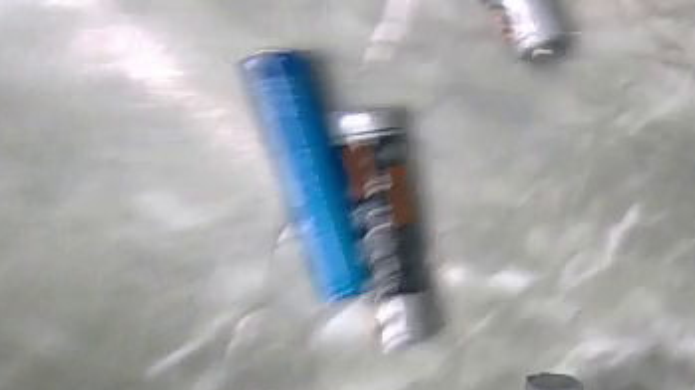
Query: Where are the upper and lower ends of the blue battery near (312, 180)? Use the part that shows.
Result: (273, 50) and (346, 296)
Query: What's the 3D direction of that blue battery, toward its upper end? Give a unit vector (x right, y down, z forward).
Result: [-0.24, -0.97, 0.02]
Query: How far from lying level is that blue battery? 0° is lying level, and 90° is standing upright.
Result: 3°
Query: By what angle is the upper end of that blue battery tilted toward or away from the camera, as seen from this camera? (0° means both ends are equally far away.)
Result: 2° away from the camera
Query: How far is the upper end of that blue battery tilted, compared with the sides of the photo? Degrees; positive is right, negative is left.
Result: -16
